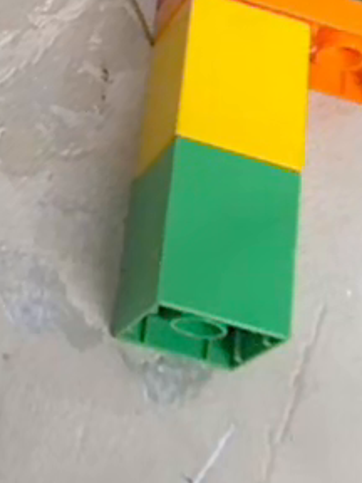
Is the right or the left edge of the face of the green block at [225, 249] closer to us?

the left edge

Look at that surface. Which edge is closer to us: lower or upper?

the lower edge

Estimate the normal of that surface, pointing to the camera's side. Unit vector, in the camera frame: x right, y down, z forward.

[0.28, -0.35, -0.89]

